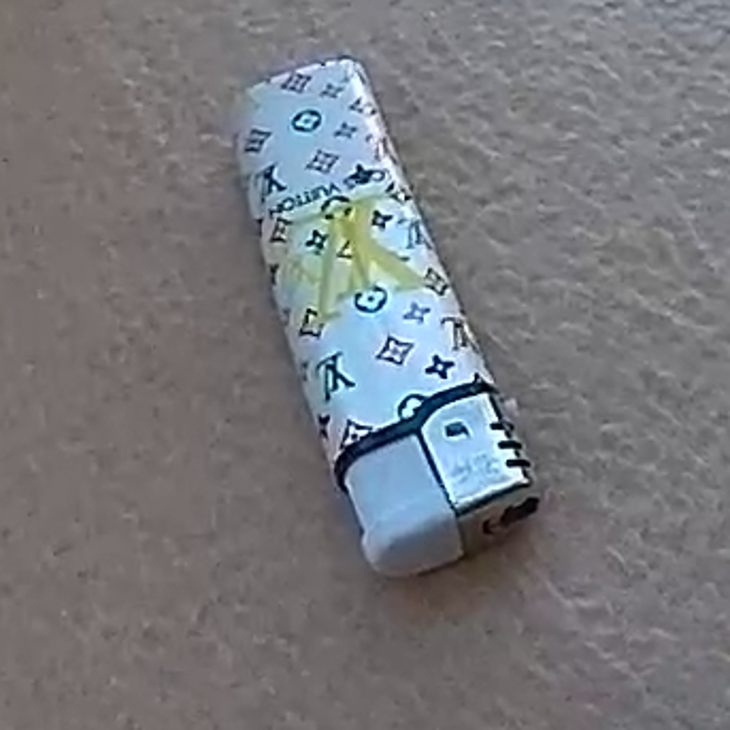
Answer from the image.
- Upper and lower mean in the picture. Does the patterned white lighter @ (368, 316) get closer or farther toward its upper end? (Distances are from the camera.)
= Farther.
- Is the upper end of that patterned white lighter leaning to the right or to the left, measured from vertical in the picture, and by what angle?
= 20° left.
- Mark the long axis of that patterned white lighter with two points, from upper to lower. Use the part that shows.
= (286, 70) and (467, 557)
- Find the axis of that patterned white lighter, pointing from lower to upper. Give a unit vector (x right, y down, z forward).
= (-0.30, -0.75, 0.59)
